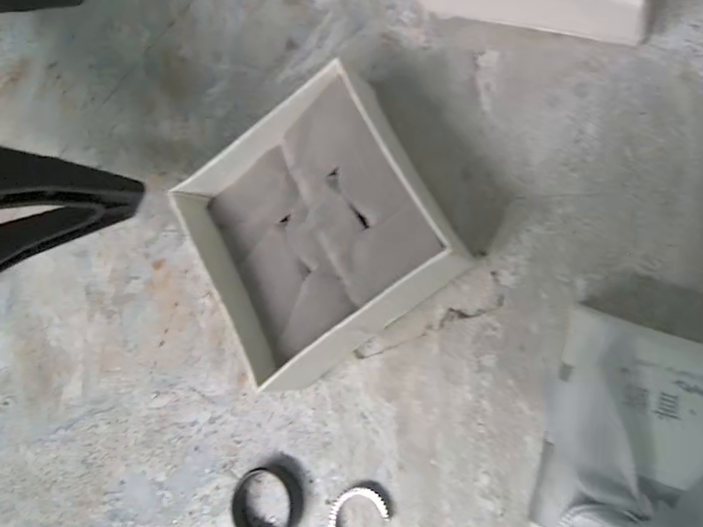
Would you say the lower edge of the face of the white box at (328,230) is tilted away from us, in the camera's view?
Nope

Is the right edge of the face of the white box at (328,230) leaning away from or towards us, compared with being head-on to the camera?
Towards

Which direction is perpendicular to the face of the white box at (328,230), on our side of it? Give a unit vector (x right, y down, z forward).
(-0.40, -0.10, -0.91)

